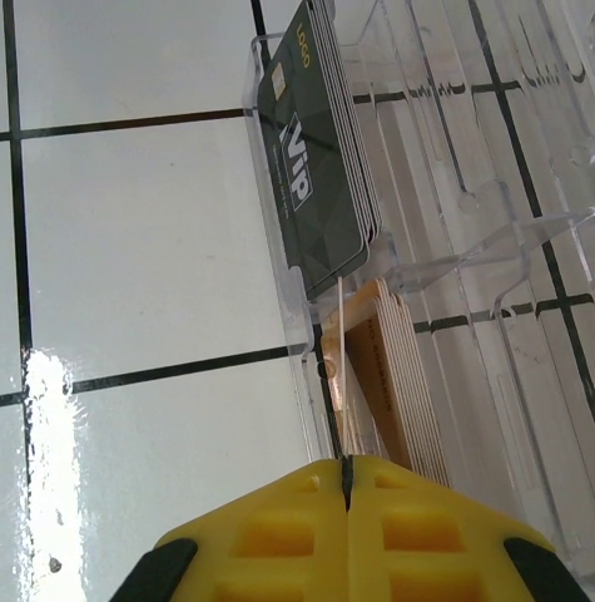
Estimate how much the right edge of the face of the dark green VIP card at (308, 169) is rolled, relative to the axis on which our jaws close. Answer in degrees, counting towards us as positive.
58
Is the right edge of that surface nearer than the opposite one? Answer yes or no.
yes
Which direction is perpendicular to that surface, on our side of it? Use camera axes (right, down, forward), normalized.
[-0.90, 0.05, -0.44]
